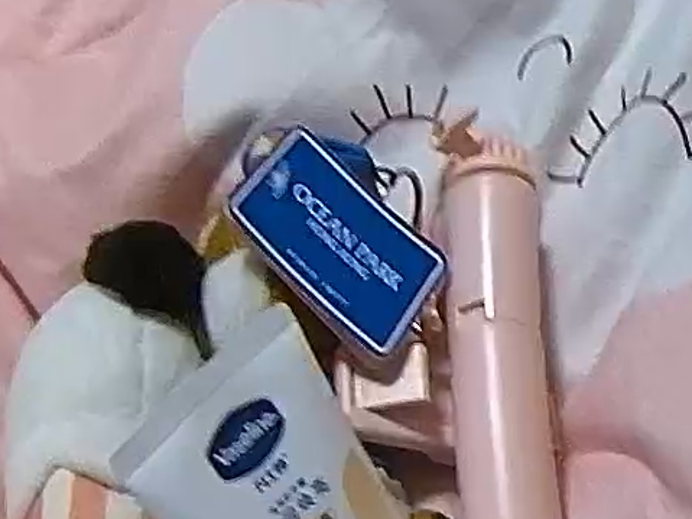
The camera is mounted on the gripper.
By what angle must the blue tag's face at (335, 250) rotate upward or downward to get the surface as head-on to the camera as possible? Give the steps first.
Normal (right, down, forward): [0.37, -0.43, -0.83]
Result: turn it 28° down
